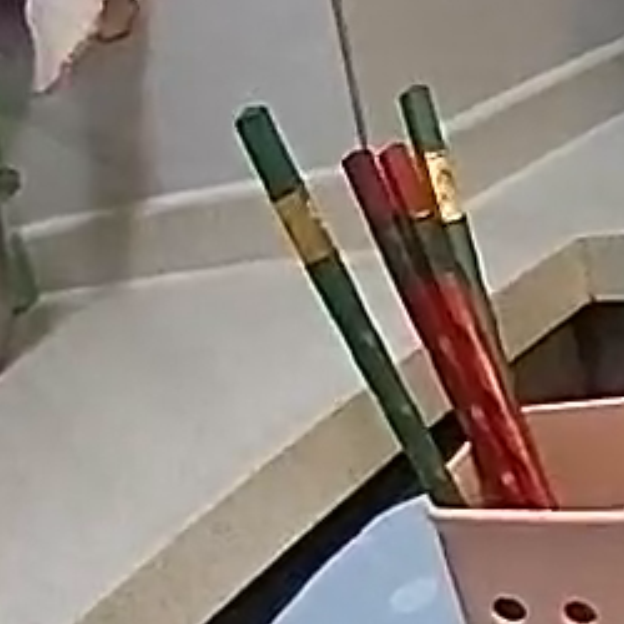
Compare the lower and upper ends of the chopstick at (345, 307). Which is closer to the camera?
the upper end

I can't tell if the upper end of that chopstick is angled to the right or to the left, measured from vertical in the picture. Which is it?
left

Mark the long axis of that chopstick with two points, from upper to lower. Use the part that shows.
(245, 107) and (452, 507)

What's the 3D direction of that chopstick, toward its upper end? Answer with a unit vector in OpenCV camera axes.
x=-0.48, y=-0.86, z=-0.15

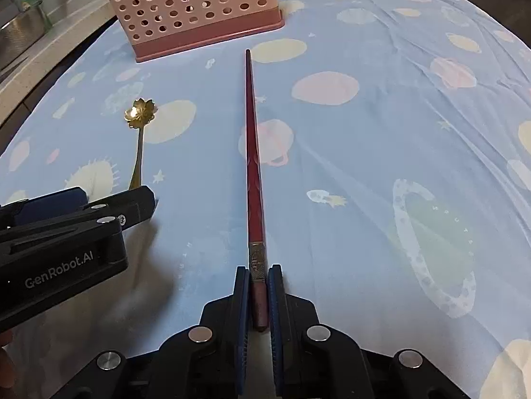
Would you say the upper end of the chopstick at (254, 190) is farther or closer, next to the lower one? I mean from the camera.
farther

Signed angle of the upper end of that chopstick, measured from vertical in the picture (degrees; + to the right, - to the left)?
-3

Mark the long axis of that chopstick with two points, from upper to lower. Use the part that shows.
(247, 49) and (262, 332)

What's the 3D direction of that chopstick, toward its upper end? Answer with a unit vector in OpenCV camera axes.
x=-0.06, y=-0.79, z=0.61

